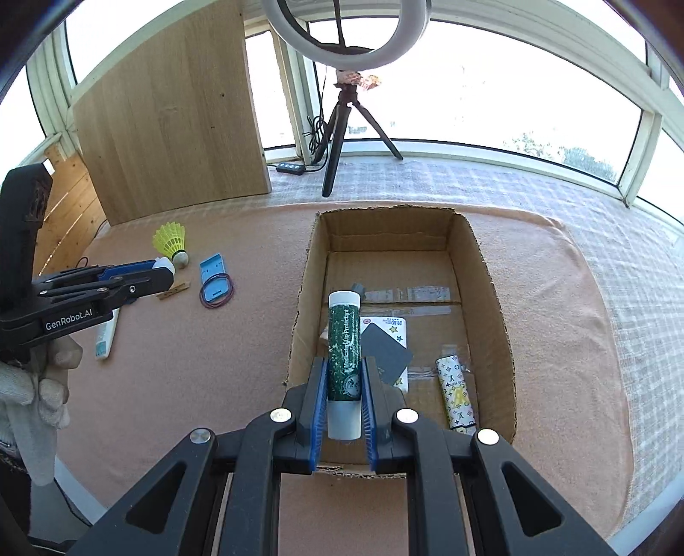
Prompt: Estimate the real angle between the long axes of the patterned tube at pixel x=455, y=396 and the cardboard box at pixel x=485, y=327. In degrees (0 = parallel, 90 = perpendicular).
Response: 10 degrees

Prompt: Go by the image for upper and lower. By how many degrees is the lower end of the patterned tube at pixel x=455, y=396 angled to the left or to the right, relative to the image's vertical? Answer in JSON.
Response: {"direction": "right", "degrees": 14}

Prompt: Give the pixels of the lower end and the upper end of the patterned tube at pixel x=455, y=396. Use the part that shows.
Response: x=464, y=435 and x=445, y=356

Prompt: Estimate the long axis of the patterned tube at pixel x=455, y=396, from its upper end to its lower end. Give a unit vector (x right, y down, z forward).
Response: x=0.11, y=0.78, z=-0.61

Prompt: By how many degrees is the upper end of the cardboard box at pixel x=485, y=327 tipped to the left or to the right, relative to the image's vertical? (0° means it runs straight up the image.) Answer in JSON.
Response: {"direction": "left", "degrees": 12}

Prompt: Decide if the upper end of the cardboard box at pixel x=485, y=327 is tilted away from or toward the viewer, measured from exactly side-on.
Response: away

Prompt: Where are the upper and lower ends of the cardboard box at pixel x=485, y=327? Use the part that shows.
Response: x=453, y=214 and x=499, y=443

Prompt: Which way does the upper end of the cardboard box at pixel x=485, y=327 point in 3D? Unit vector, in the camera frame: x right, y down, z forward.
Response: x=0.05, y=-0.80, z=0.60

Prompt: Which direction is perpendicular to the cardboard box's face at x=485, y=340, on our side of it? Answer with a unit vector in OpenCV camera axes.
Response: x=-1.00, y=-0.08, z=-0.01

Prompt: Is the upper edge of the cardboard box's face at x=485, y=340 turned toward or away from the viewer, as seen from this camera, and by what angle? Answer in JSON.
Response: {"direction": "away", "degrees": 4}

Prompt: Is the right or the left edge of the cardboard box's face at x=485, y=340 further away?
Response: left

